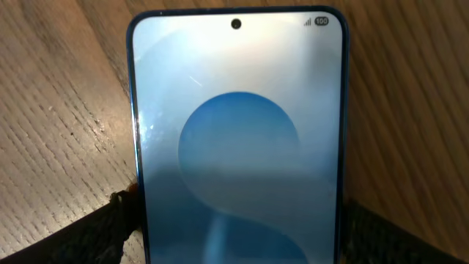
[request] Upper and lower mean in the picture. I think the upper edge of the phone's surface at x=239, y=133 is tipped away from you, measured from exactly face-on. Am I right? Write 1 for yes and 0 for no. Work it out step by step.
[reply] Normal (right, down, forward): x=-0.03, y=0.15, z=-0.99
Result: 0
